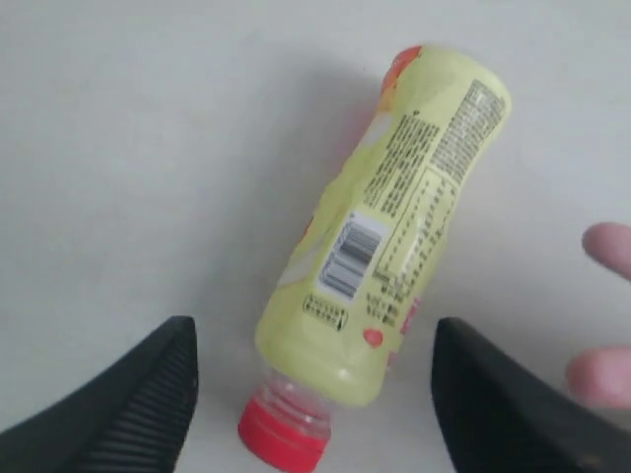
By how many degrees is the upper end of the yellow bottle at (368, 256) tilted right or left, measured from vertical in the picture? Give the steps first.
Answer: Ends: upper (463, 54); lower (272, 464)
Result: Right by 25°
